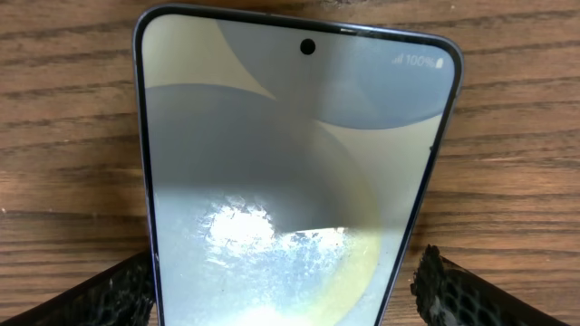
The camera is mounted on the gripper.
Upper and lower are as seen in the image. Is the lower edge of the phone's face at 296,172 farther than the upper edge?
Yes
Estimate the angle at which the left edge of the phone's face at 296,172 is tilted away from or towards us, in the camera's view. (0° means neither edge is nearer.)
5 degrees towards us
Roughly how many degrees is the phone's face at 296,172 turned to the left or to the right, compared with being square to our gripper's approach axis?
4 degrees to the right
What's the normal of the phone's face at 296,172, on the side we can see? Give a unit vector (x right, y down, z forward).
x=0.07, y=0.37, z=-0.93
